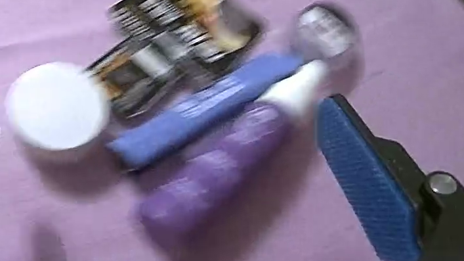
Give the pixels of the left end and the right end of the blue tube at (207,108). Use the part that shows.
(116,161) and (295,49)
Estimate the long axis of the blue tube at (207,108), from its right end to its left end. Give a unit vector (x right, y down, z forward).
[-0.68, 0.48, -0.54]
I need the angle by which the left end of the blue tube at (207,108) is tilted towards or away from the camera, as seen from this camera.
34° towards
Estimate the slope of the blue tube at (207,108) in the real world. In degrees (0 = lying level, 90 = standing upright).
1°
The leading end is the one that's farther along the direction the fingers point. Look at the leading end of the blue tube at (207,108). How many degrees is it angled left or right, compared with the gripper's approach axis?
53° right
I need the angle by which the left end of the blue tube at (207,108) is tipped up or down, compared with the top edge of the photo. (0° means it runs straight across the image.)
32° down
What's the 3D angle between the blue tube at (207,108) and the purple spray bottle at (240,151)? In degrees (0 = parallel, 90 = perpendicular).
7°
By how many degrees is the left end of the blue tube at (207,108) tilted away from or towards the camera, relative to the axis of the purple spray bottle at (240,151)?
4° away
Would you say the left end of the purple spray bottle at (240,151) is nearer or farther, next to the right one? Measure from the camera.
Nearer
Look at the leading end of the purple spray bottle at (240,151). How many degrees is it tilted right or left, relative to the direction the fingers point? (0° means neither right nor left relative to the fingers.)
46° right
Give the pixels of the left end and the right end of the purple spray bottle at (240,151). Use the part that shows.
(148,233) and (324,62)
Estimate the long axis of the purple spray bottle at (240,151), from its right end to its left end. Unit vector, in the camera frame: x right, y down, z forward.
[-0.59, 0.55, -0.59]
